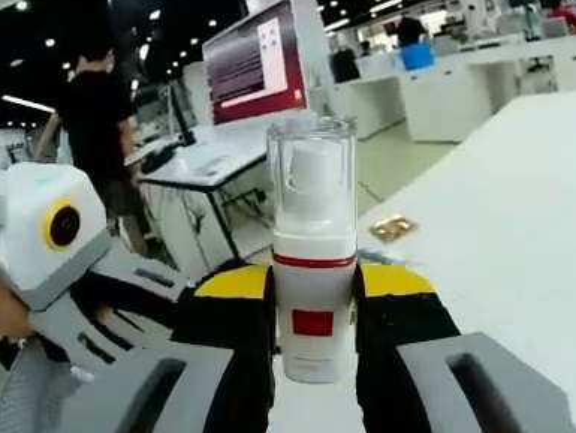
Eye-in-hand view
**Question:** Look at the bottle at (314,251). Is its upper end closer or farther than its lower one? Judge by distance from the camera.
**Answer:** Closer

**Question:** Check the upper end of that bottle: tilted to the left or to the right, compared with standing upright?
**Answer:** Right

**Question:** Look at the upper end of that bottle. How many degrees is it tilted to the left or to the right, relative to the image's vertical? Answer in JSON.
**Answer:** {"direction": "right", "degrees": 3}

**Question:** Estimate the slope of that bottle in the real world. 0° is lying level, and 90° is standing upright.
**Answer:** 72 degrees

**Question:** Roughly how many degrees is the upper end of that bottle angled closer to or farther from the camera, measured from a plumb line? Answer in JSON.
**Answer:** {"direction": "closer", "degrees": 4}

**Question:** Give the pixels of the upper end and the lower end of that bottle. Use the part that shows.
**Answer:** (320,117) and (308,383)

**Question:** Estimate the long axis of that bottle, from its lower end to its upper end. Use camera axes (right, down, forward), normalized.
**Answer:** [0.01, -0.89, -0.45]

